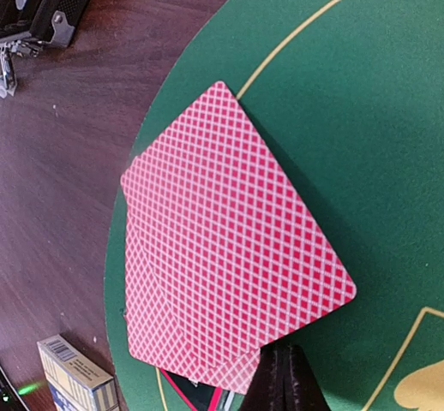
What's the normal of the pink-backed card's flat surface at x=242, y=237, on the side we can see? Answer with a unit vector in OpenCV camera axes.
x=-0.52, y=-0.11, z=-0.85
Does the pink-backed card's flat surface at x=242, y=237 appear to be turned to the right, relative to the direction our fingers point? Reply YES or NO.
NO
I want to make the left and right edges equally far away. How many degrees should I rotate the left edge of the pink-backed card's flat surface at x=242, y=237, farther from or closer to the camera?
Turn it closer to the camera by 27 deg.
